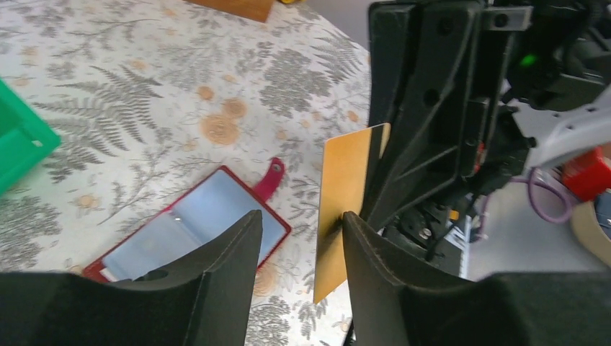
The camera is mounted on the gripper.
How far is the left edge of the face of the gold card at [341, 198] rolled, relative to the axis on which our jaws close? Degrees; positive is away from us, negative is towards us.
-47
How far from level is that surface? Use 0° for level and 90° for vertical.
50°
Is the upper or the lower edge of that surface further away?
Lower
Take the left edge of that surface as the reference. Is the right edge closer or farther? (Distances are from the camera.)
Farther
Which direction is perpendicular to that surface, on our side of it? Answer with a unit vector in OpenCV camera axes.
x=0.73, y=0.28, z=-0.62
